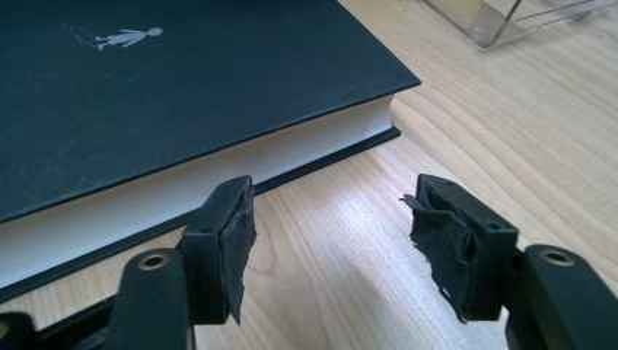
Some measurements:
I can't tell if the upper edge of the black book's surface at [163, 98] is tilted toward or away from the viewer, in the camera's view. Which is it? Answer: Away
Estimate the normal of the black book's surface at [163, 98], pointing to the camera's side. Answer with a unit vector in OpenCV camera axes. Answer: x=0.07, y=-0.54, z=-0.84
